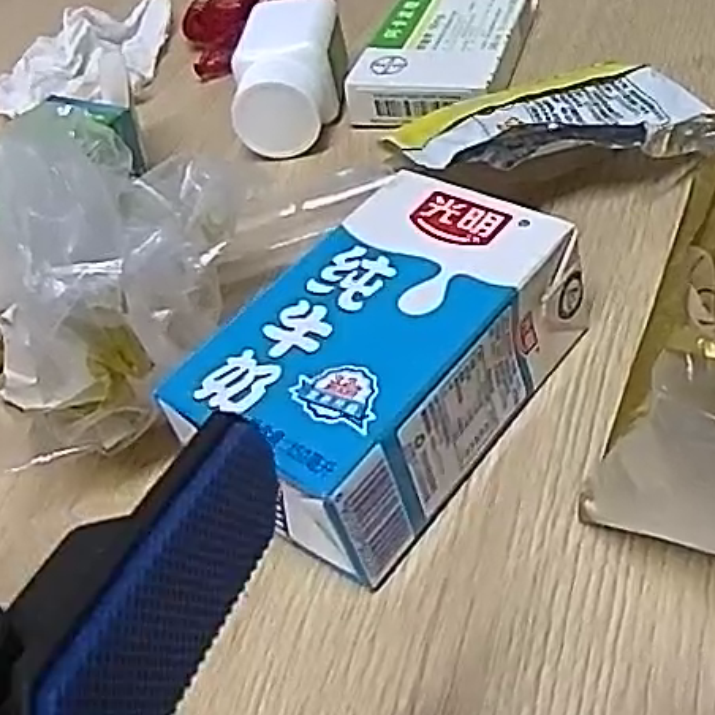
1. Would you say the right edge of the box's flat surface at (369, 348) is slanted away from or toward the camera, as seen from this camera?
toward the camera
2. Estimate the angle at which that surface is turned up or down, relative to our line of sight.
up by 47 degrees
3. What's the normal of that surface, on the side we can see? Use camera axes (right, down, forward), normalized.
(-0.23, -0.71, -0.67)
